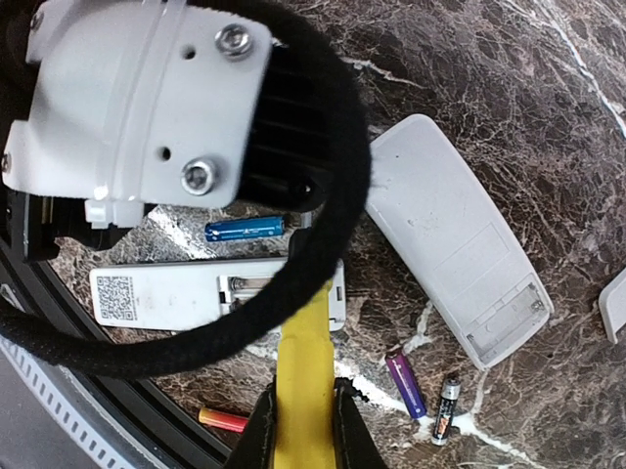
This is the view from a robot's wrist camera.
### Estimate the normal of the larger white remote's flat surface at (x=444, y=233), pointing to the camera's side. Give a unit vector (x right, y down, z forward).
[-0.11, 0.03, -0.99]

